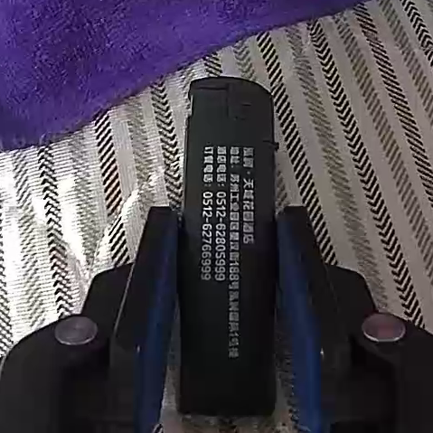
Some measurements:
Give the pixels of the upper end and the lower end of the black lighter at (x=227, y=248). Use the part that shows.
(x=232, y=76) and (x=222, y=418)
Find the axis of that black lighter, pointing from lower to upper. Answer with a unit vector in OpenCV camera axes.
x=0.04, y=-0.97, z=0.26
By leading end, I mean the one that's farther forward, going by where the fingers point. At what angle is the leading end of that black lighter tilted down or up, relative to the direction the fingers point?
46 degrees up.
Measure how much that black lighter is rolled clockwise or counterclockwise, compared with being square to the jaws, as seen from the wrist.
2 degrees clockwise.
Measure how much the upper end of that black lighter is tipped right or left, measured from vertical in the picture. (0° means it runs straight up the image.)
2 degrees right.
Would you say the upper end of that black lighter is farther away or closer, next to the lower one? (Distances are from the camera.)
Farther away.
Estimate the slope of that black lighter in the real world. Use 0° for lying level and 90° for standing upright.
2 degrees.
